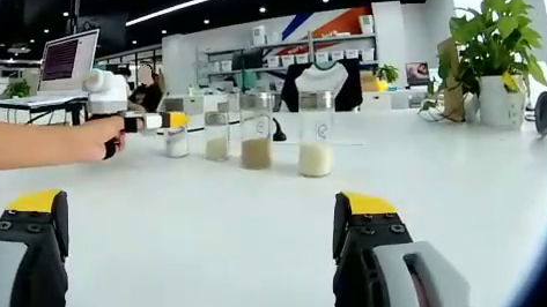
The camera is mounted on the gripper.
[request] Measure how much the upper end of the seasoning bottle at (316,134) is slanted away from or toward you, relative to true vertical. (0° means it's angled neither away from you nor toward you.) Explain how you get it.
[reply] Ends: upper (314,91); lower (315,177)
Axis, lower to upper (right, down, forward): x=-0.04, y=-0.96, z=-0.26
Up: x=0.00, y=-0.96, z=-0.27
Result: 0 degrees
